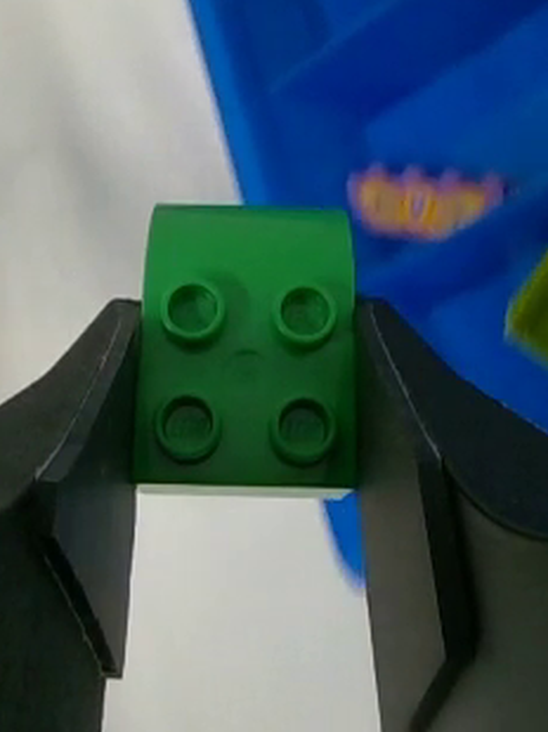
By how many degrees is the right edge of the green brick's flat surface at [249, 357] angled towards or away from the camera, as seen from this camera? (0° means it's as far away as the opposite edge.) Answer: 0°
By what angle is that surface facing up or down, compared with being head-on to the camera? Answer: 20° up
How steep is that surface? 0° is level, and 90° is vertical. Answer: 46°
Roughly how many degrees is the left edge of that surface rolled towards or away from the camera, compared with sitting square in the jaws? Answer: 1° towards
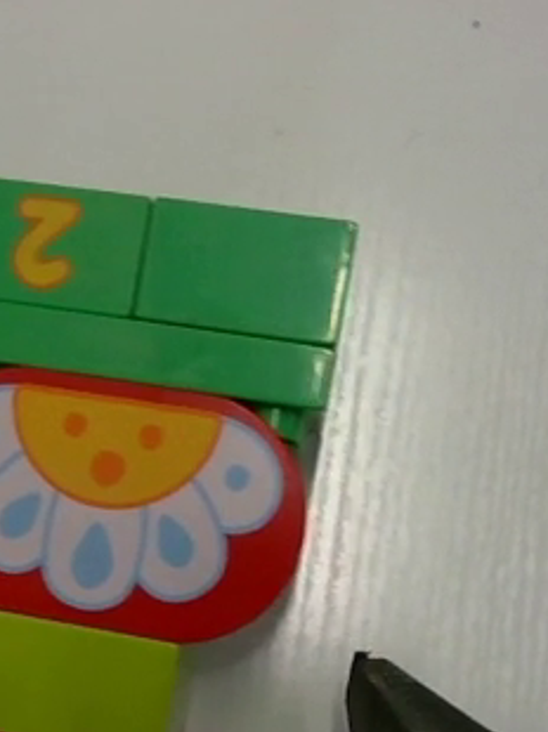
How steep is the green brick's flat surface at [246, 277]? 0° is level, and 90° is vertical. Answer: 2°
